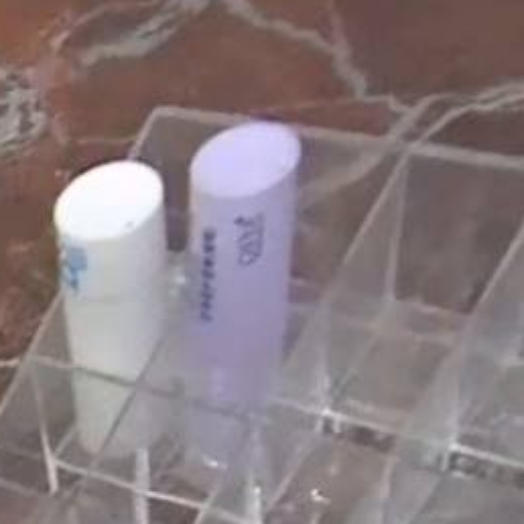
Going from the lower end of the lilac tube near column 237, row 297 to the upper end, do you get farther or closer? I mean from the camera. Closer.
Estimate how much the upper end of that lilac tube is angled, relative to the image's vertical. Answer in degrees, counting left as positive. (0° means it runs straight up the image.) -4
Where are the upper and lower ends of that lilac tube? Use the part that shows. column 248, row 121 and column 227, row 463
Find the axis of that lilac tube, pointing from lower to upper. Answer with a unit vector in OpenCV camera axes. (-0.02, -0.72, -0.69)
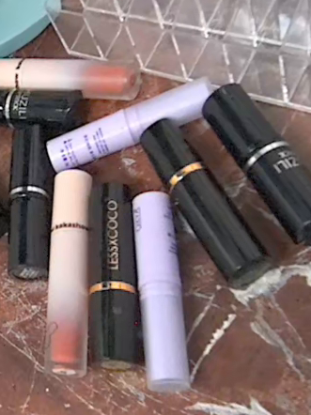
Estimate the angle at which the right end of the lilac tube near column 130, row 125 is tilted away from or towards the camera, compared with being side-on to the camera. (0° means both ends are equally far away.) 2° towards the camera.
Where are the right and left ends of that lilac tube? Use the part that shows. column 214, row 86 and column 51, row 161
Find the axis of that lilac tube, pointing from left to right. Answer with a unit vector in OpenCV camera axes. (0.93, -0.37, -0.04)
